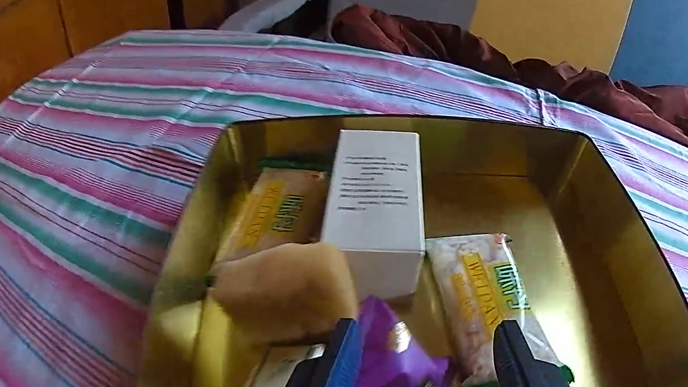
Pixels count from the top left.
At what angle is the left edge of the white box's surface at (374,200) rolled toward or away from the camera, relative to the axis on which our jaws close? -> Toward by 6°
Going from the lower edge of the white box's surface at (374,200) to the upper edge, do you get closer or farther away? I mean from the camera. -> Farther away
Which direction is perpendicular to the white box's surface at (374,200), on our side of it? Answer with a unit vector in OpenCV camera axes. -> (-0.04, -0.71, -0.70)
